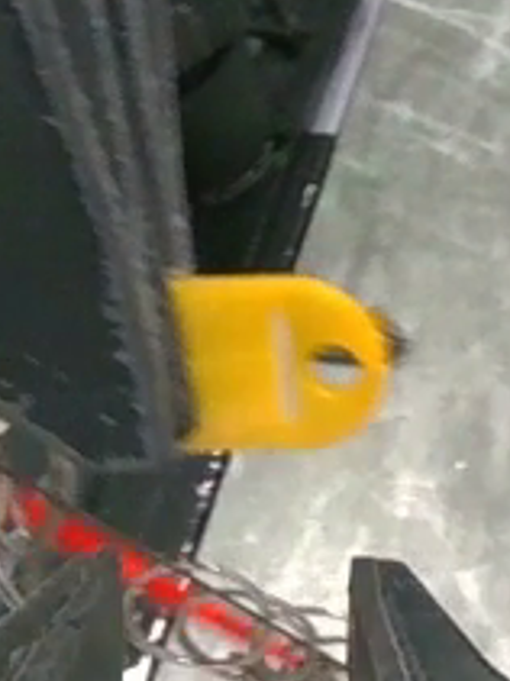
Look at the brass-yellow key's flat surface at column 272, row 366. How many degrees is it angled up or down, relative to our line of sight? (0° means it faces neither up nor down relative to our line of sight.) 21° down.
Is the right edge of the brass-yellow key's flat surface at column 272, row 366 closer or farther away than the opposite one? Closer.
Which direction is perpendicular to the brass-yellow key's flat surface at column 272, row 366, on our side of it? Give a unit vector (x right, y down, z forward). [-0.16, 0.33, -0.93]
